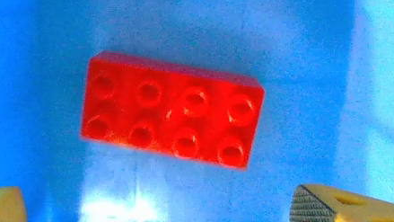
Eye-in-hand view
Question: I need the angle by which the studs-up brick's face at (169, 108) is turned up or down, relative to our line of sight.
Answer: 15° down.

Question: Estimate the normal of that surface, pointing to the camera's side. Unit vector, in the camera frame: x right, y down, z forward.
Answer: (0.01, 0.27, -0.96)

